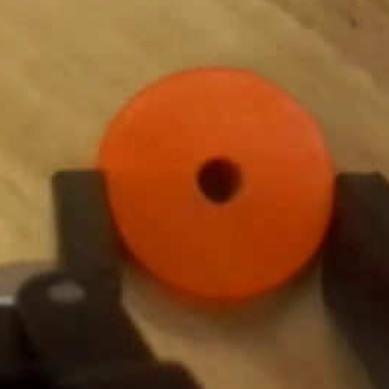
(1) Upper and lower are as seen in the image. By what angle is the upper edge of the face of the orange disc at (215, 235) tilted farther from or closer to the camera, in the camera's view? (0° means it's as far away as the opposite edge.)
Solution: Farther from the camera by 3 deg
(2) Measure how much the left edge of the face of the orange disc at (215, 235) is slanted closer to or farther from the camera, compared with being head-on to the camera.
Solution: Closer to the camera by 8 deg
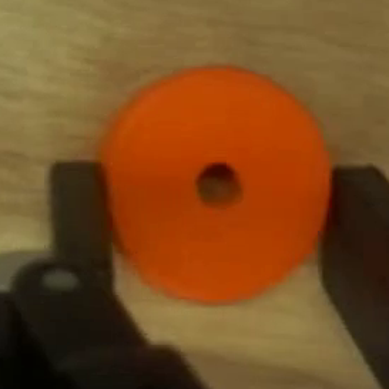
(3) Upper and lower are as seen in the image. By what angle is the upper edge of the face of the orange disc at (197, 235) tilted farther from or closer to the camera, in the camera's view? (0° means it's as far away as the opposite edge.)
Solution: Closer to the camera by 8 deg
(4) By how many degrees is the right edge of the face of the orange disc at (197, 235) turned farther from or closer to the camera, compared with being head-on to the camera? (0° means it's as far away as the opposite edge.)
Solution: Farther from the camera by 10 deg
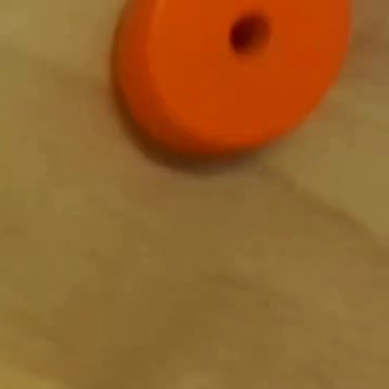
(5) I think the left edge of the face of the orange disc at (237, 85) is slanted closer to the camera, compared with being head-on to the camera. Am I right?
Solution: Yes
